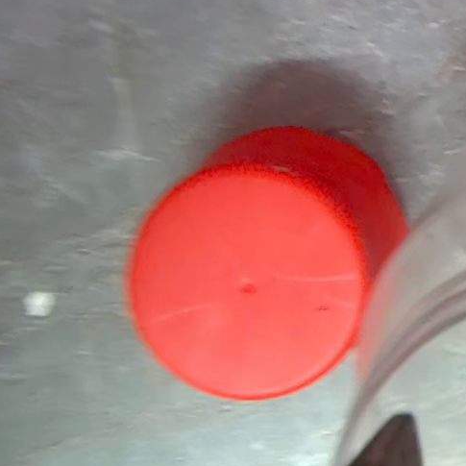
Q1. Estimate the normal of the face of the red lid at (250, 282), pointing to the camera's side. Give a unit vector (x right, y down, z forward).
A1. x=-0.41, y=0.29, z=-0.87

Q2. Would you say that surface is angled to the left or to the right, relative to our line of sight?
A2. Left.

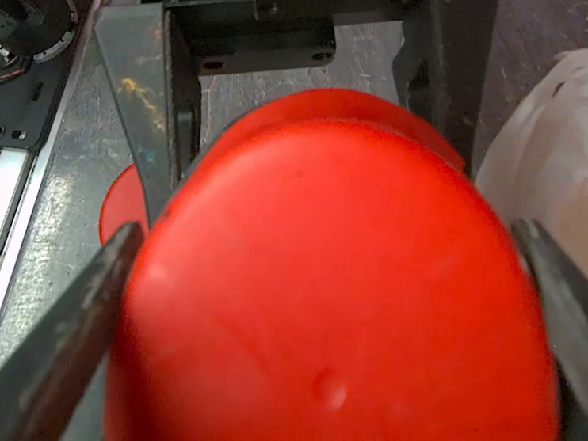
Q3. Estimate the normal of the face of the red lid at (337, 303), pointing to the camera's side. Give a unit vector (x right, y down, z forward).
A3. x=-0.06, y=0.14, z=-0.99

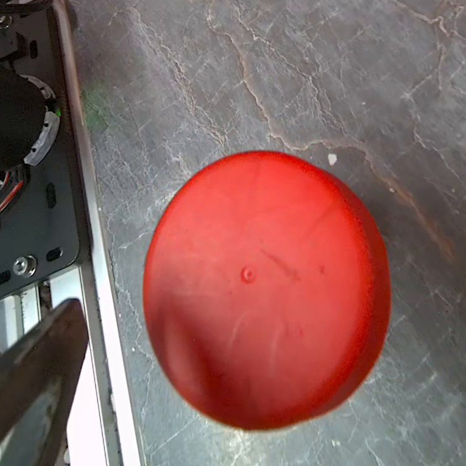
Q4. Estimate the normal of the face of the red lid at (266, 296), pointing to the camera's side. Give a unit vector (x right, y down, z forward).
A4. x=-0.31, y=-0.08, z=-0.95

